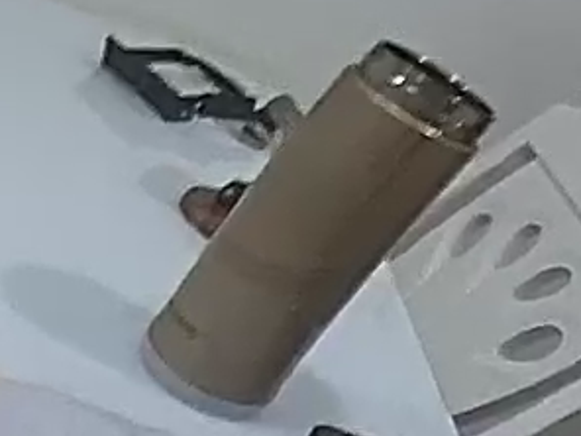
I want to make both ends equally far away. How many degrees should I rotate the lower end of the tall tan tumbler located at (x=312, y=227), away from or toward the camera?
Turn it 17° toward the camera.
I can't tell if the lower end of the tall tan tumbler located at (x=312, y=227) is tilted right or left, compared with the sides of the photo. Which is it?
Left.
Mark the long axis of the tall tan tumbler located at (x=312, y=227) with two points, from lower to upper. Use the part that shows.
(x=193, y=394) and (x=441, y=69)
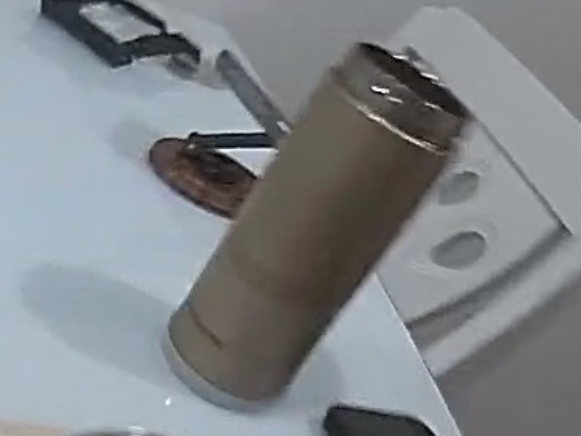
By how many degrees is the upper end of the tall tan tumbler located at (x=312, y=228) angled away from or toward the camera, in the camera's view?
22° toward.
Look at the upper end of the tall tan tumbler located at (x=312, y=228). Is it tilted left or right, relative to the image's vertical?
Right.
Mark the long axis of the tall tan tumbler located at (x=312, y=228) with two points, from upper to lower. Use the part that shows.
(x=419, y=64) and (x=206, y=395)
